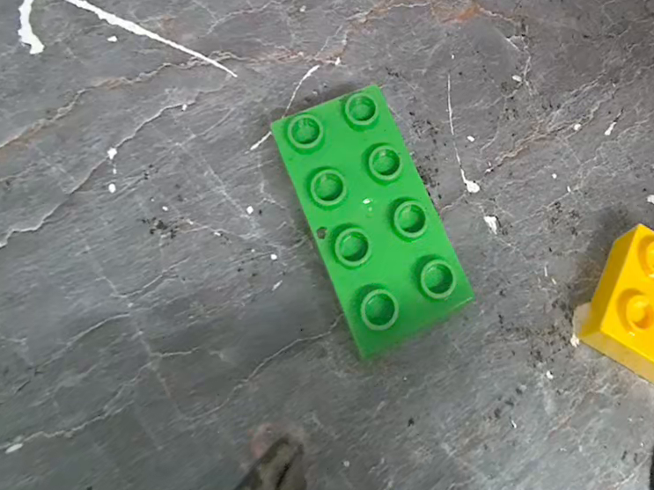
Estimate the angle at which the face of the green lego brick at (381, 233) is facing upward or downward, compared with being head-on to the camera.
16° upward.
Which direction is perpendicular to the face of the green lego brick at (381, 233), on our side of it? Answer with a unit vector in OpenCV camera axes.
x=-0.06, y=-0.25, z=-0.97
